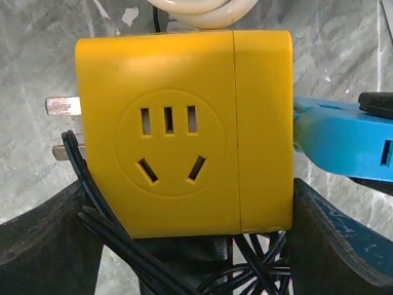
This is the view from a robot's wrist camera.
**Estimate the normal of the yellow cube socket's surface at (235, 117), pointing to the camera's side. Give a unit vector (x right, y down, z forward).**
x=-0.03, y=0.25, z=-0.97

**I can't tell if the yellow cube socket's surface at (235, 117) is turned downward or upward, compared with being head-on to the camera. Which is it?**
Down.

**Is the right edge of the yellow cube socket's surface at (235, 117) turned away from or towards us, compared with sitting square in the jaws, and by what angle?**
Away by 1°.

